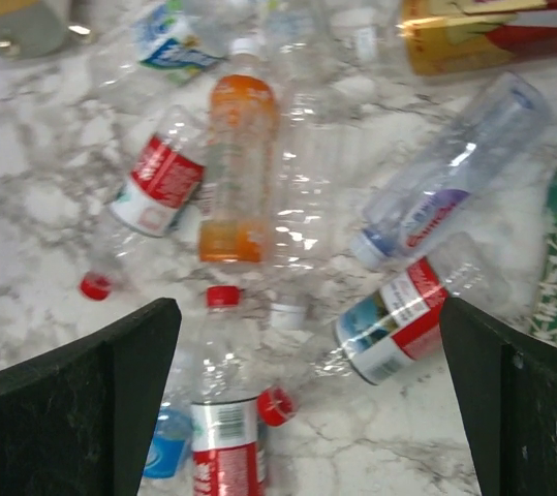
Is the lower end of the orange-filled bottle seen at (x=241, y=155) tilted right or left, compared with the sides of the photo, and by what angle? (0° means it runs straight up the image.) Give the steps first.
Ends: lower (x=233, y=263); upper (x=250, y=38)
Result: 4° left.
